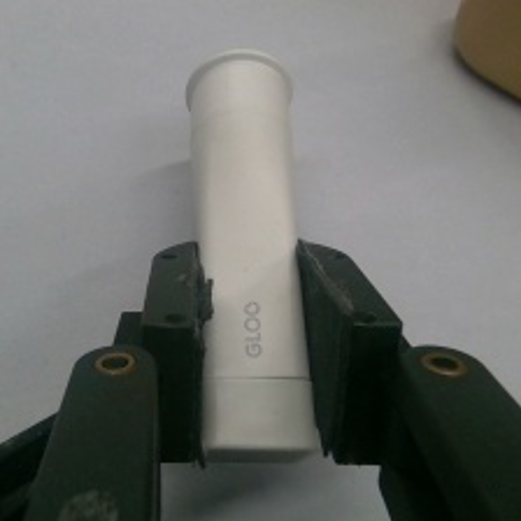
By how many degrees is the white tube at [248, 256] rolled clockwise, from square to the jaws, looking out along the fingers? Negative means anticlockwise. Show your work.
Ends: upper [235, 50]; lower [260, 457]
Axis, lower to upper (right, down, forward): (-0.07, -0.89, 0.45)
Fingers: (-0.12, -0.27, 0.96)
Result: -1

